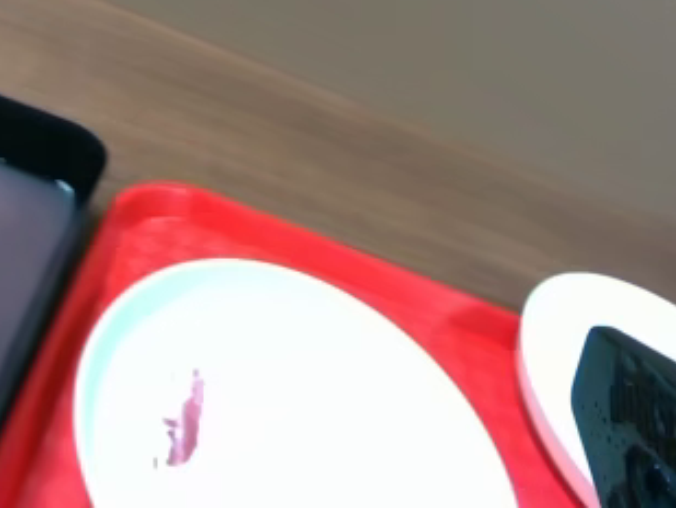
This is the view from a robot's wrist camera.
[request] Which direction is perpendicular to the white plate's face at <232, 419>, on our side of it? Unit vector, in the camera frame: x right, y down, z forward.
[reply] x=0.45, y=-0.70, z=-0.56
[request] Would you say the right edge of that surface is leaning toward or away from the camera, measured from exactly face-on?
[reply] away
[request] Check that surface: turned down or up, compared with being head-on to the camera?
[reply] up
